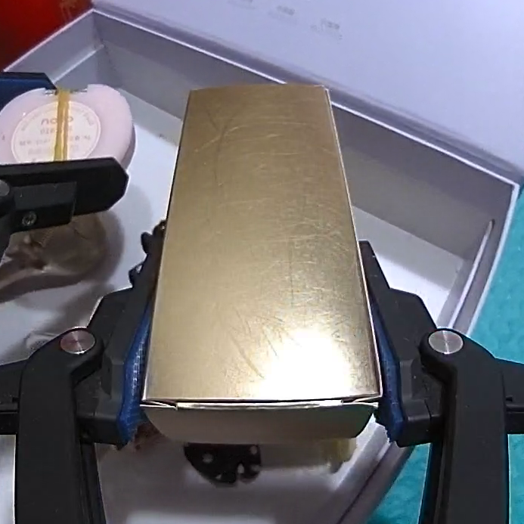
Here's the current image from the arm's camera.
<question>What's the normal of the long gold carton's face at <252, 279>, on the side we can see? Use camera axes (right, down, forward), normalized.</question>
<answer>x=-0.01, y=-0.57, z=-0.82</answer>
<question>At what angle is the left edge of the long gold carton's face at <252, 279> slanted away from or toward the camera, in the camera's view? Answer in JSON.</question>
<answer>{"direction": "away", "degrees": 2}</answer>
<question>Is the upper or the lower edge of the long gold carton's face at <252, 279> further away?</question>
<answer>upper</answer>
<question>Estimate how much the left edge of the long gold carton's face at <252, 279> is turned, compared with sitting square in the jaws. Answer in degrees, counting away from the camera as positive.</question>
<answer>1</answer>
